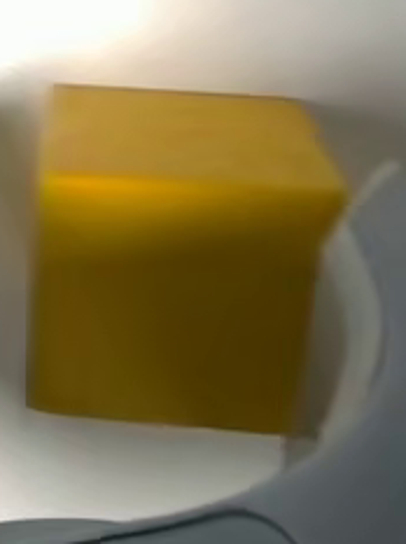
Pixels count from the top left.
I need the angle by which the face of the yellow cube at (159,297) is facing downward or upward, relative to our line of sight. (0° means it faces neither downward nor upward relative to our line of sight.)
28° downward
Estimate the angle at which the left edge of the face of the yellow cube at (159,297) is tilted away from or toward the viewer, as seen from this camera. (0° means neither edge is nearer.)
2° toward the viewer
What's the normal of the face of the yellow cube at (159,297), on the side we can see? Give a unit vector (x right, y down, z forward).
[0.07, 0.44, -0.90]
